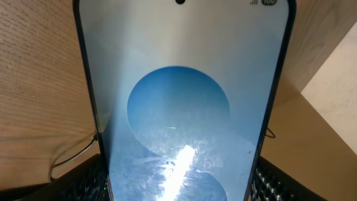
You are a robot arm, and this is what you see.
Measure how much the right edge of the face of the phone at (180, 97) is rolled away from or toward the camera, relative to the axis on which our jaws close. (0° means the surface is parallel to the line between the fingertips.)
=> 4 degrees toward
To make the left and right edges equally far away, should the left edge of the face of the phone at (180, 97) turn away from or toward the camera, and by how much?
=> turn it 4 degrees toward the camera
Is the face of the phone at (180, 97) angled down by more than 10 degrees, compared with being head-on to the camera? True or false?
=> true
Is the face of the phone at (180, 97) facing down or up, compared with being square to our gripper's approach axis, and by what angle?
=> 3 degrees up
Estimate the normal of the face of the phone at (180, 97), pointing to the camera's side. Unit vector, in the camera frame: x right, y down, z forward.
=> x=-0.07, y=0.39, z=-0.92
